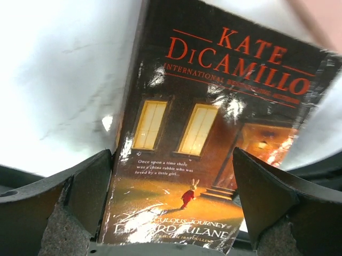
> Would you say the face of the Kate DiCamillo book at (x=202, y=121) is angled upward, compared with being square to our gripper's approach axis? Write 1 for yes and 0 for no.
1
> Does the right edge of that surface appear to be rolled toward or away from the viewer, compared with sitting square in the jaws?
away from the viewer
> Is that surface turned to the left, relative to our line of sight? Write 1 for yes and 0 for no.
0
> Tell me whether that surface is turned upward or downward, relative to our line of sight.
downward
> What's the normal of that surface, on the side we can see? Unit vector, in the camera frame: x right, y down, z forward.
x=0.16, y=0.44, z=-0.88
